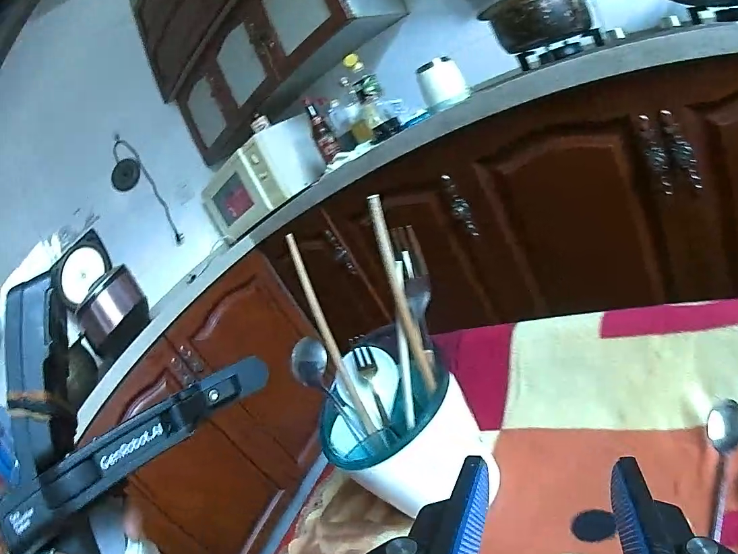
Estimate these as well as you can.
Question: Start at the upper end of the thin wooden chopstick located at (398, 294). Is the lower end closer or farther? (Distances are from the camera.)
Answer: Farther

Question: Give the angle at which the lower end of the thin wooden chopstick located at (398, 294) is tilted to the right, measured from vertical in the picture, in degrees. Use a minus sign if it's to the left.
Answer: 17

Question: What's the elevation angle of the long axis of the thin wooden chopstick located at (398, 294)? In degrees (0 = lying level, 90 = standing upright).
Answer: 76 degrees

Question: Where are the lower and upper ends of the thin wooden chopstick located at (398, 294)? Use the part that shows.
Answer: (432, 392) and (370, 195)

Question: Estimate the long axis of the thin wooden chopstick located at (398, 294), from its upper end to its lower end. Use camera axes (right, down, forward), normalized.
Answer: [0.32, 0.90, 0.30]

